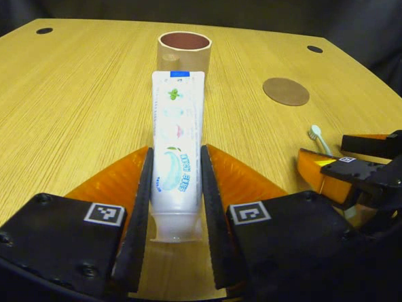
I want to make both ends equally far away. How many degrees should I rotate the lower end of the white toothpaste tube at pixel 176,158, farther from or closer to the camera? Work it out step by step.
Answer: Ends: lower 173,242; upper 179,71
Axis, upper to lower (right, down, forward): x=0.00, y=1.00, z=-0.08
Result: turn it 3 degrees farther from the camera
